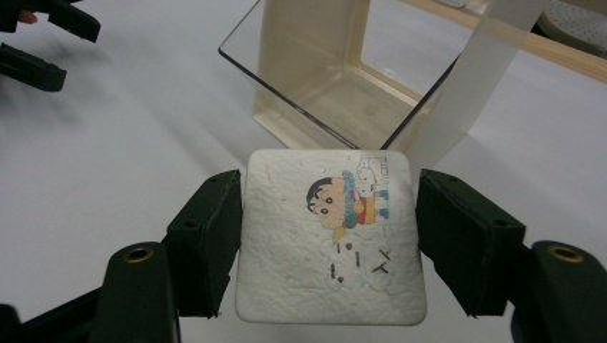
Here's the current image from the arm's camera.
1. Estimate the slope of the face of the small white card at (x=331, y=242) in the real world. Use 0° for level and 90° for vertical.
15 degrees.
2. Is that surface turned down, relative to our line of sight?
No.
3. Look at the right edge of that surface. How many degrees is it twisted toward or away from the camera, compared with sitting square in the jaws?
Toward the camera by 3 degrees.
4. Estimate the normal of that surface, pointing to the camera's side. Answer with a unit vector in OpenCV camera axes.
(-0.04, -0.39, -0.92)
